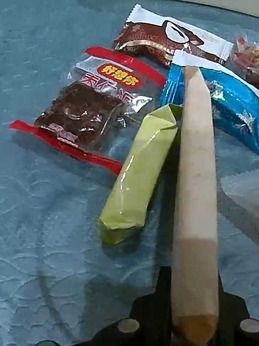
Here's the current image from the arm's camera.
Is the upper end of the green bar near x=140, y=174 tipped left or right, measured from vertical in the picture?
right
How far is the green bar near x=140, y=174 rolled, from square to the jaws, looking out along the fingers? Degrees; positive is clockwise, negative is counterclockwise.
22
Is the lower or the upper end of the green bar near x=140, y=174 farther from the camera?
upper
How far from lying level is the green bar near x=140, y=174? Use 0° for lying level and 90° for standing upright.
1 degree
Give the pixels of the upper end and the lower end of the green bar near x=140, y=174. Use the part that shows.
x=171, y=102 and x=111, y=247
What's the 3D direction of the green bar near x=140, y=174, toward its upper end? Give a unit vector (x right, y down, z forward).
(0.38, -0.89, 0.25)
